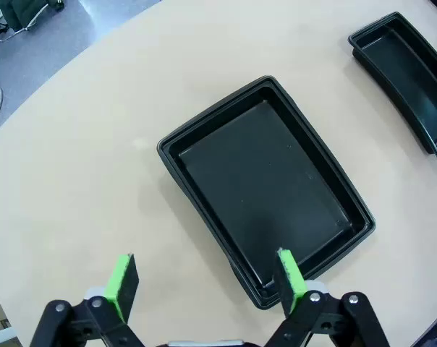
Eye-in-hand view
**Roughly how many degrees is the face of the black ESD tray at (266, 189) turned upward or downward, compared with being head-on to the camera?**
6 deg up

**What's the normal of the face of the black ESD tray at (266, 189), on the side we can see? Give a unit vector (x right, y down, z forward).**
x=-0.06, y=-0.17, z=-0.98

